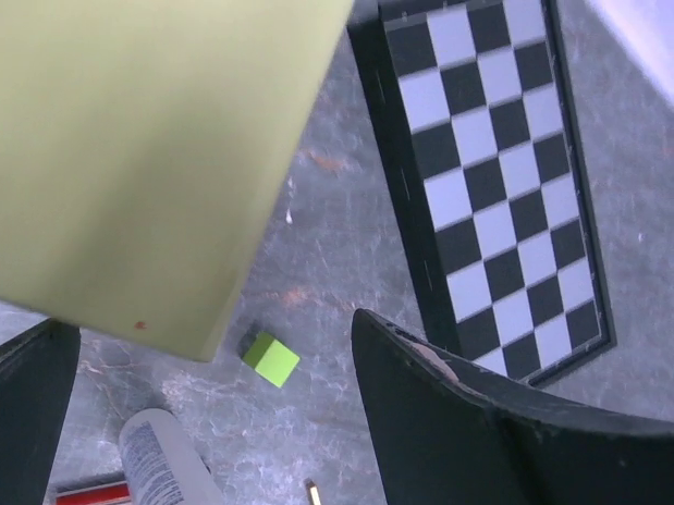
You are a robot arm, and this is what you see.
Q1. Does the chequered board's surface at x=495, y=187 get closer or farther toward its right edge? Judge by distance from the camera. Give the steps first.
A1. Normal (right, down, forward): (0.53, 0.05, -0.85)
Result: Farther.

